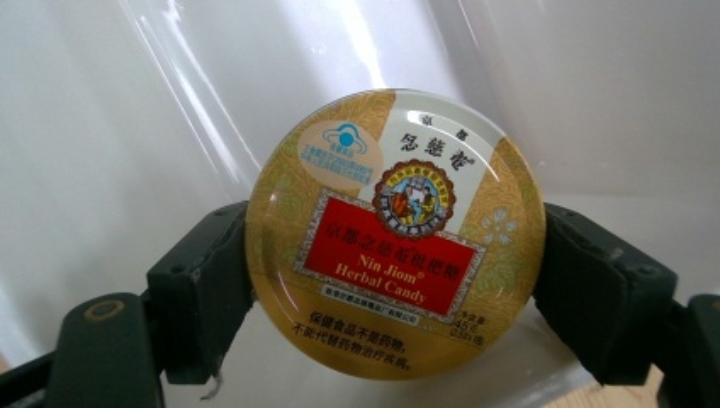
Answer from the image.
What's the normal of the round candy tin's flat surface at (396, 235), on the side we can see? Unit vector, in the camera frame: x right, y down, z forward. (0.03, 0.24, -0.97)
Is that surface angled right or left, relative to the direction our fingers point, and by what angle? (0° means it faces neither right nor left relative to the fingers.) 2° right
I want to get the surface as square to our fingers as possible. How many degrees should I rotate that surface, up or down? turn it 4° down
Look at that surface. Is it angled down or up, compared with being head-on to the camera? down
